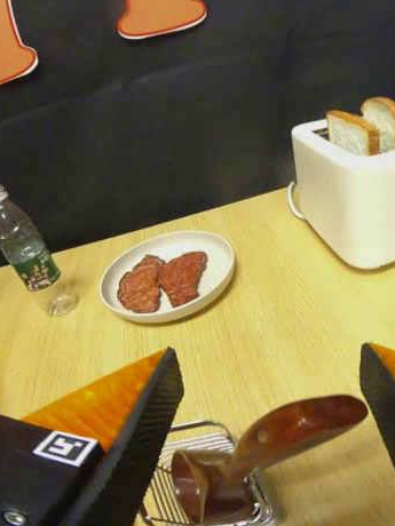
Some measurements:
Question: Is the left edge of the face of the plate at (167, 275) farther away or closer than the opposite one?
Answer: Farther away.

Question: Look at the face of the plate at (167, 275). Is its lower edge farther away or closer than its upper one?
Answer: Closer.

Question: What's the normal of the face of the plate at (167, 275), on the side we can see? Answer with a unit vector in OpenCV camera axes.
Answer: x=-0.30, y=-0.78, z=-0.55

